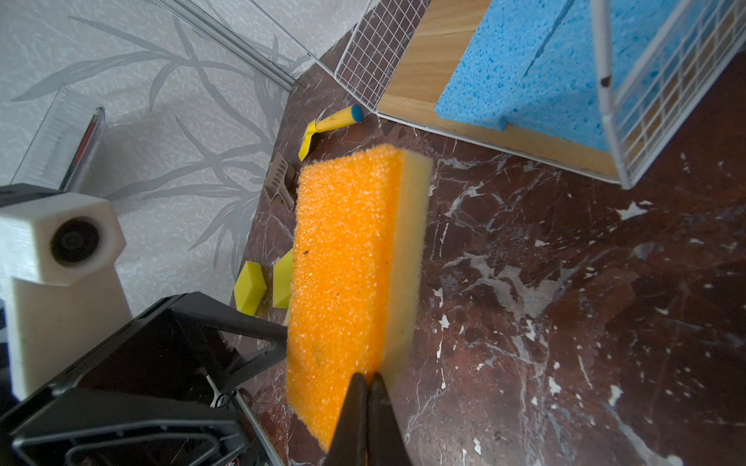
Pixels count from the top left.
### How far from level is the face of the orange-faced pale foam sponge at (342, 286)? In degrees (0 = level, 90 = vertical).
12 degrees.

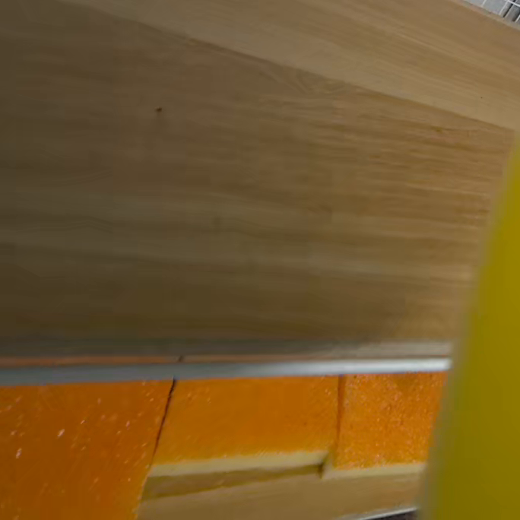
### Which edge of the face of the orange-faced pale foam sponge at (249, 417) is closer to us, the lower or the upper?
Lower.

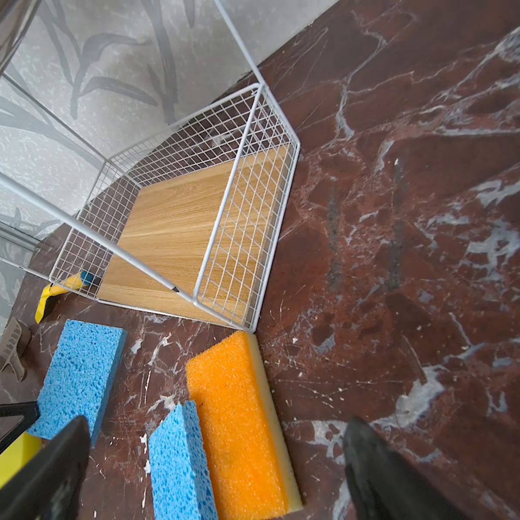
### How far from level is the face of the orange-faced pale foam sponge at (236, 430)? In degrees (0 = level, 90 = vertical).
2 degrees.

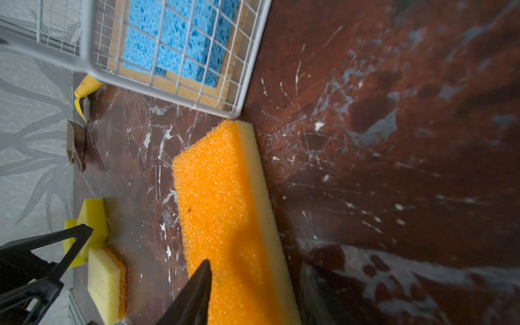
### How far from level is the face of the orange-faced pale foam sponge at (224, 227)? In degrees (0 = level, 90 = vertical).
1 degree.

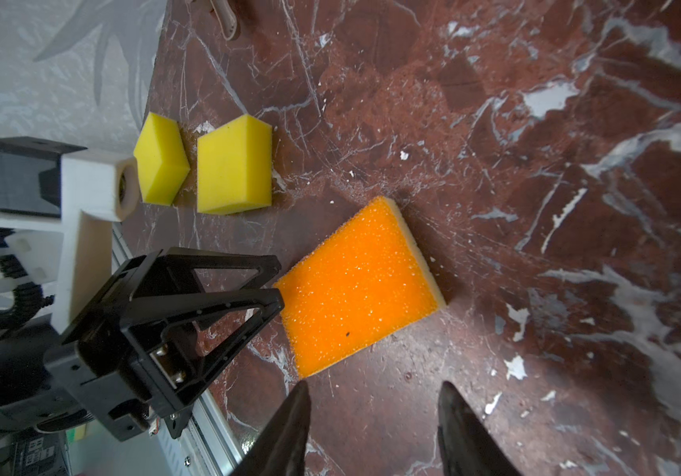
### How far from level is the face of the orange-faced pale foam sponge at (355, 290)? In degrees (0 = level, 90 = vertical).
1 degree.

